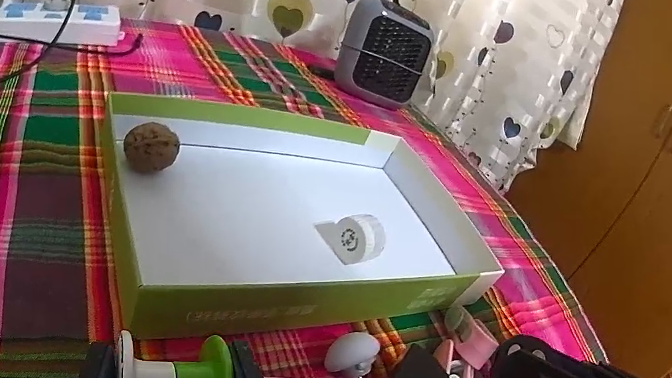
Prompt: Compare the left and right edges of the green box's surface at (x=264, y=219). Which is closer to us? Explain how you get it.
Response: Normal (right, down, forward): x=0.46, y=-0.75, z=-0.49
Result: left

